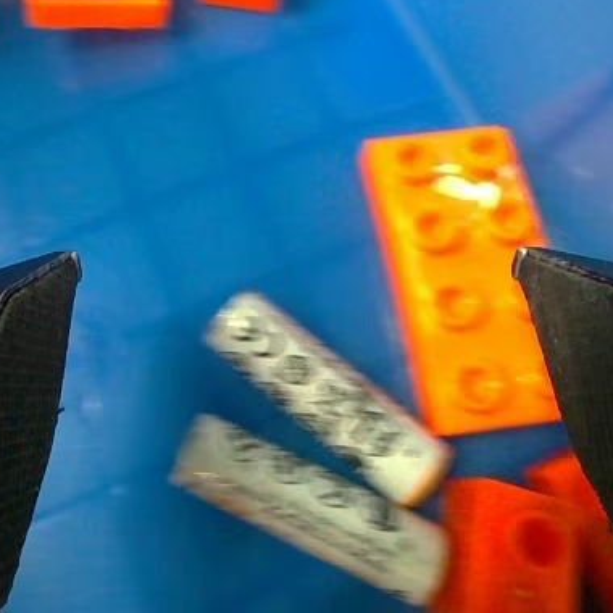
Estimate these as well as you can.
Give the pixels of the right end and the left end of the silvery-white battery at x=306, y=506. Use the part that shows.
x=445, y=574 and x=183, y=445
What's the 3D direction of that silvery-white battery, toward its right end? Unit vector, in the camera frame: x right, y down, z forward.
[0.92, 0.40, 0.01]
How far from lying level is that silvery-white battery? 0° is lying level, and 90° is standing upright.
1°.
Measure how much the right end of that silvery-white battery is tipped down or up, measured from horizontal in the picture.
Down by 26°.
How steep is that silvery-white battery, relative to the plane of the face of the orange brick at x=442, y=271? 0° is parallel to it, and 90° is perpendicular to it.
3°.
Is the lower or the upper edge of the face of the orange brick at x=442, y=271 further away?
The upper edge.
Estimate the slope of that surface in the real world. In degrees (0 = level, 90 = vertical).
6°.
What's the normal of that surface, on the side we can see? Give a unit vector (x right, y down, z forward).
[0.07, -0.26, -0.96]
